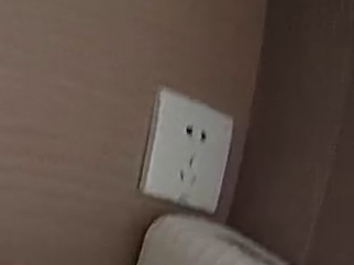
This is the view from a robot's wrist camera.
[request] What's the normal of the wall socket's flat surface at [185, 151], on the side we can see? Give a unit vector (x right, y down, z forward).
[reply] (0.67, 0.18, -0.72)
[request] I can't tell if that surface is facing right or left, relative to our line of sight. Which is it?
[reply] right
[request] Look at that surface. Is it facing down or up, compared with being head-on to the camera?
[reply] down
